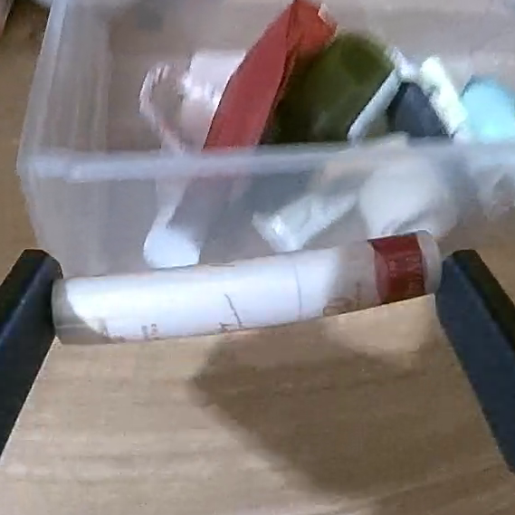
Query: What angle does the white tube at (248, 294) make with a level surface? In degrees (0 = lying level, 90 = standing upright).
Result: 7°
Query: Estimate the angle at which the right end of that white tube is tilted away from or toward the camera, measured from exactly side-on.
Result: 5° away
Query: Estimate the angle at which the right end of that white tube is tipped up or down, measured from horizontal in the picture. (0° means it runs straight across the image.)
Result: 8° up
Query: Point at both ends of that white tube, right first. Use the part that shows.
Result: (441, 258) and (53, 315)
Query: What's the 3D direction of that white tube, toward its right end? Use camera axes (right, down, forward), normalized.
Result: [0.98, -0.14, 0.10]
